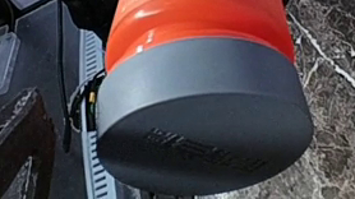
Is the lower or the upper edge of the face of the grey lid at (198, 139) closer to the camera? the upper edge
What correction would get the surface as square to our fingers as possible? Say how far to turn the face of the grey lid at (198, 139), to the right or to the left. turn it to the left by 5 degrees
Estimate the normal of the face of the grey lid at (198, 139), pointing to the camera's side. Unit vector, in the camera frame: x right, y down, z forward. x=0.03, y=0.78, z=-0.62
